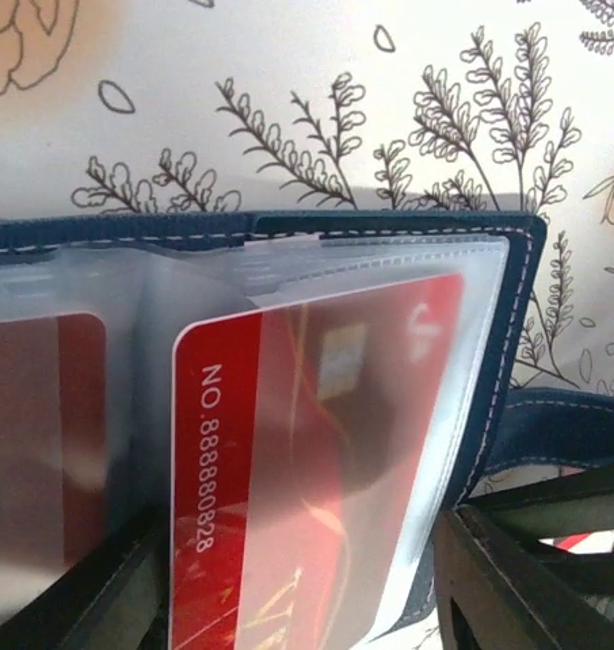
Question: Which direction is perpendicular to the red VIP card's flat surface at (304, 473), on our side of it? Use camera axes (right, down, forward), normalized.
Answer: [0.61, 0.39, -0.69]

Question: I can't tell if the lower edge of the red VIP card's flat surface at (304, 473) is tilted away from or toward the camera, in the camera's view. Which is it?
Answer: Away

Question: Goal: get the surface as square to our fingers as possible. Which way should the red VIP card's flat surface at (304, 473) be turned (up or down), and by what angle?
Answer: Turn it 5 deg up

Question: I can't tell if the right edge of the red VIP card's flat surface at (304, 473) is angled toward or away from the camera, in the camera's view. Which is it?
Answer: Away

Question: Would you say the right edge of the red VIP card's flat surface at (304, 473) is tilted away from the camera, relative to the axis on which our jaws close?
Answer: Yes

